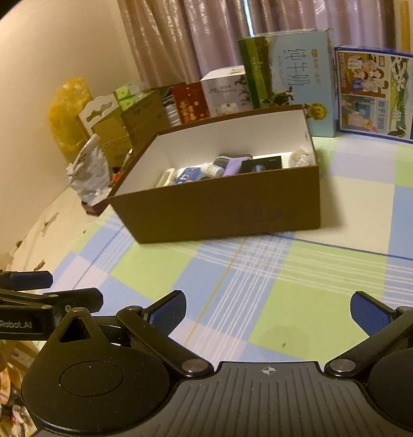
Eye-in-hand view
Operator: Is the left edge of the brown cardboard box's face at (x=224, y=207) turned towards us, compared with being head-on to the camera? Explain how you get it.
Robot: Normal (right, down, forward): [-0.20, 0.70, -0.68]
Result: no
